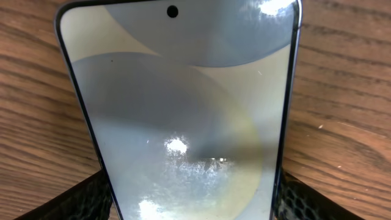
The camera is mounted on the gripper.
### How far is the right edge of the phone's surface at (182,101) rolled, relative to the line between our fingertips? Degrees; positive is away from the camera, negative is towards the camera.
-1

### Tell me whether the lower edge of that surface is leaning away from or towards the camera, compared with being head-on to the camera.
away

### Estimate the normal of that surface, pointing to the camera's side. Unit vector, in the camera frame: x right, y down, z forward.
[-0.02, 0.41, -0.91]

